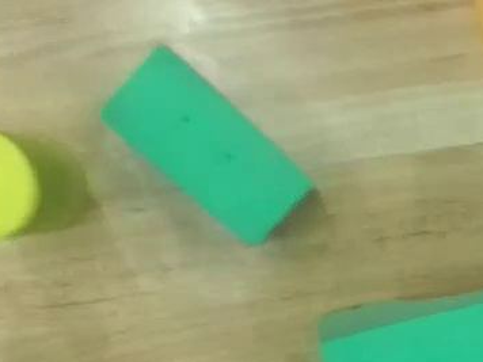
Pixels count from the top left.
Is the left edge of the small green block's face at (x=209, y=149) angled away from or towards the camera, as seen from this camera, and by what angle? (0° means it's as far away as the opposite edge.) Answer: away from the camera by 5 degrees
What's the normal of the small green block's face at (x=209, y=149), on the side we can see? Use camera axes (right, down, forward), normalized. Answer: [-0.07, 0.00, -1.00]
